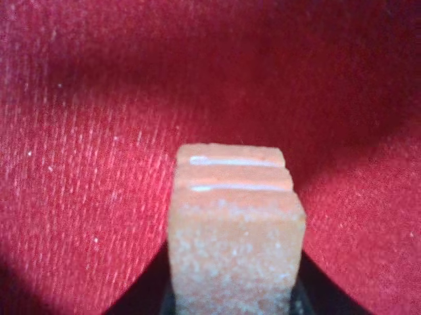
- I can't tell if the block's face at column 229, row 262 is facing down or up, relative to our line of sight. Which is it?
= Down.
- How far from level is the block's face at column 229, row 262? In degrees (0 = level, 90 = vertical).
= 6 degrees.
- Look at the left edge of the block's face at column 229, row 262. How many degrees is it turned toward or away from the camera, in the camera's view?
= 4 degrees toward.
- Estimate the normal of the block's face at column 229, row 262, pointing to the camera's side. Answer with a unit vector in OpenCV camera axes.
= [0.02, 0.42, -0.91]
